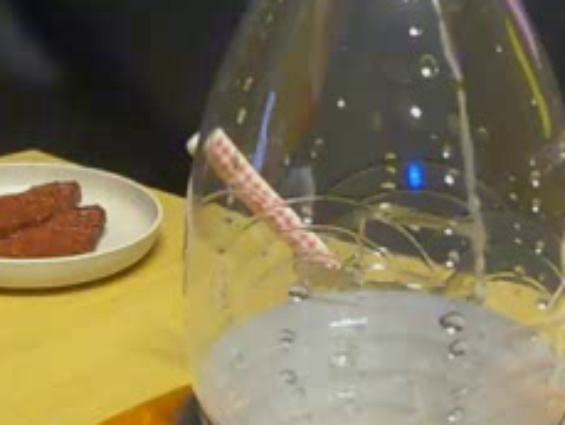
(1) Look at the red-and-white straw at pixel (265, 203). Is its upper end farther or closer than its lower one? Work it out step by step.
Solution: Ends: upper (202, 136); lower (330, 268)
Axis, lower to upper (right, down, forward): [-0.63, -0.74, 0.24]
Result: Farther
